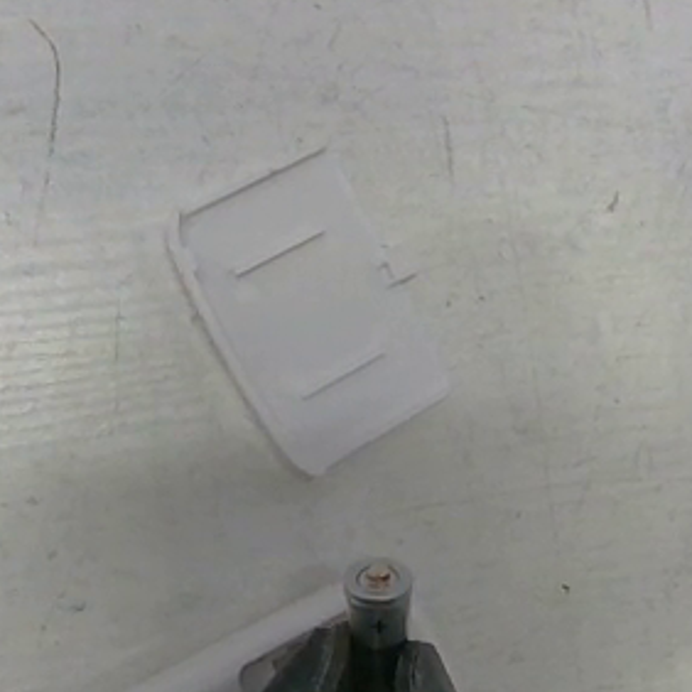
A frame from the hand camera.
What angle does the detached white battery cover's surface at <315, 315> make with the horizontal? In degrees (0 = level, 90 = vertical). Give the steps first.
Normal (right, down, forward): [0.29, -0.12, -0.95]
Up: [0.30, -0.12, -0.95]
Result: 1 degree

